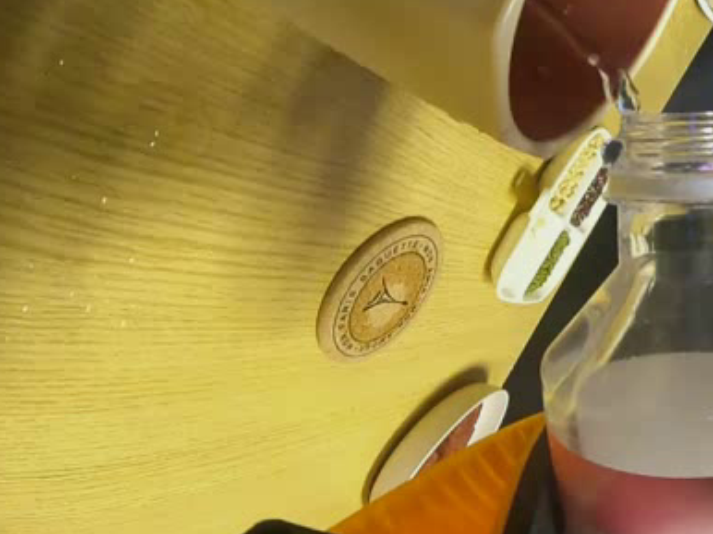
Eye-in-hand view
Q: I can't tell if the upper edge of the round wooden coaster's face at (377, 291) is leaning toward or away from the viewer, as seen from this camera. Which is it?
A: Toward
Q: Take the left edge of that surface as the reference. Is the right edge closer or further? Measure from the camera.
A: Further
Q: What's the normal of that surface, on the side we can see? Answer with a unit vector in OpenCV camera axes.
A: (0.71, 0.46, -0.54)
